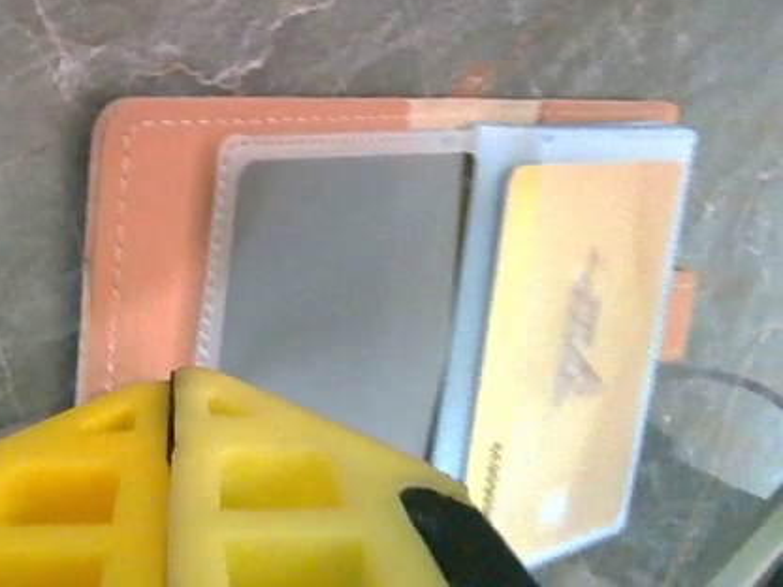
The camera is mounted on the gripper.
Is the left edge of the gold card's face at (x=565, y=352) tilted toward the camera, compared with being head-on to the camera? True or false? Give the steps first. Normal (right, down, forward): x=0.69, y=0.31, z=-0.65
Result: True.
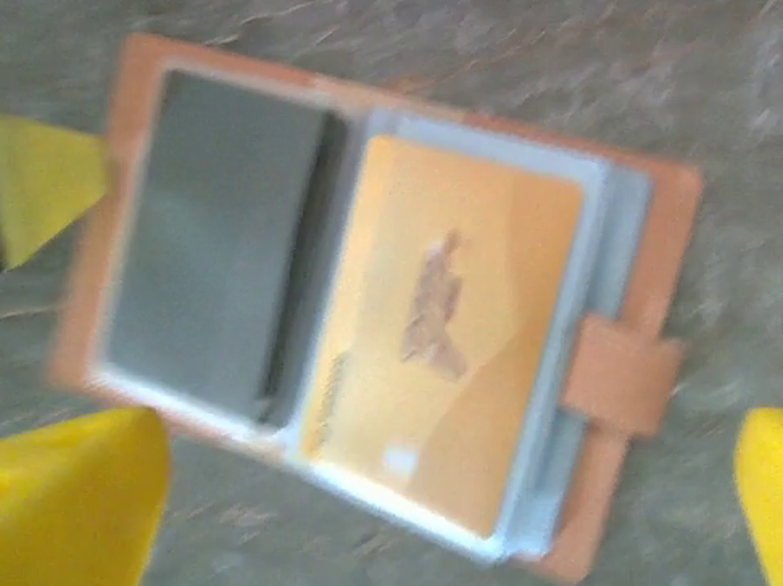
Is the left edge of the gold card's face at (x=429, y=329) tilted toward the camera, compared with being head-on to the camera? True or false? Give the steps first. Normal (right, down, forward): x=-0.40, y=0.10, z=-0.91
Result: False.
